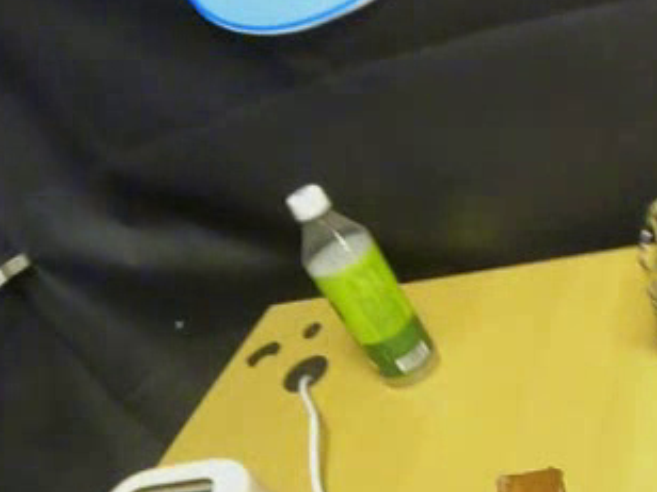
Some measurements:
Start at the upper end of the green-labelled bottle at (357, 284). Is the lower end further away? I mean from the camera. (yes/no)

Yes.

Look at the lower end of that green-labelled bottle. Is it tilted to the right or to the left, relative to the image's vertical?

Right.

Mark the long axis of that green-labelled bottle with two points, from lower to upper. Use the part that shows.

(418, 379) and (299, 188)

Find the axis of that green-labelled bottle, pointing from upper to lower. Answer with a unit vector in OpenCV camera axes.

(0.47, 0.86, 0.19)

